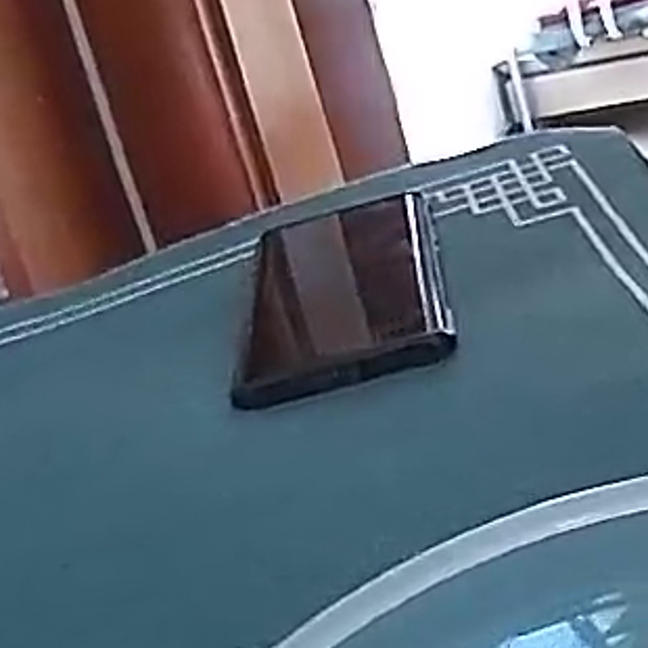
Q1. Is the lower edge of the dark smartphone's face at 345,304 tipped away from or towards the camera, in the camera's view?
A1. towards

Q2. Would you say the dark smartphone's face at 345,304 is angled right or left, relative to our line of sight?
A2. left

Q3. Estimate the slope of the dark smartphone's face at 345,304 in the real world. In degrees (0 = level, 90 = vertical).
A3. 1 degree

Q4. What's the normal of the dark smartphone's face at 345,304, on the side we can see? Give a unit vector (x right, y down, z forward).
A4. [-0.30, -0.87, -0.38]

